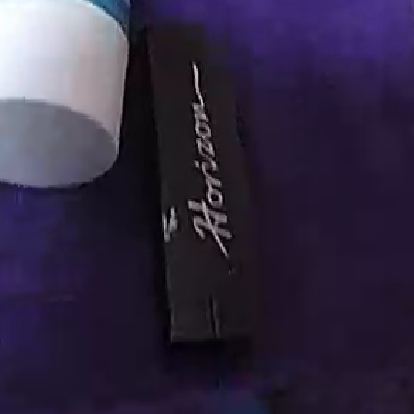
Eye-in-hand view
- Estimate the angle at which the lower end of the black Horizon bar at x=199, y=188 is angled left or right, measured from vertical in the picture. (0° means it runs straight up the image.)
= 6 deg right.
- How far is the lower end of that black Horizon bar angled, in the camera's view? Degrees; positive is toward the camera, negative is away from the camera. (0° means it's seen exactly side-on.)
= 26
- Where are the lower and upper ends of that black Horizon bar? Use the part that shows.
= x=214, y=351 and x=180, y=25
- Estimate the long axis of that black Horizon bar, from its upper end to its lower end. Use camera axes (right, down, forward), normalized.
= x=0.10, y=0.91, z=-0.40
